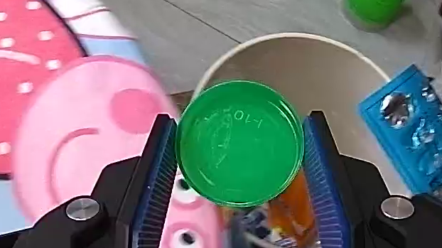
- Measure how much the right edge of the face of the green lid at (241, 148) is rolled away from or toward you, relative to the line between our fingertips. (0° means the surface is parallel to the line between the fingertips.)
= toward me by 5 degrees
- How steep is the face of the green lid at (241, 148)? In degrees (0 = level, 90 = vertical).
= 16 degrees
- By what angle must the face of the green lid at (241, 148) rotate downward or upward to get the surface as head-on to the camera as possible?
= turn it downward by 10 degrees
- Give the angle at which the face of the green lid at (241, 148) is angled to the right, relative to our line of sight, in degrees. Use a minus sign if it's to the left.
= -4
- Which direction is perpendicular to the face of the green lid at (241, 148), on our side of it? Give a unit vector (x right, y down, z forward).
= [-0.12, -0.23, -0.97]
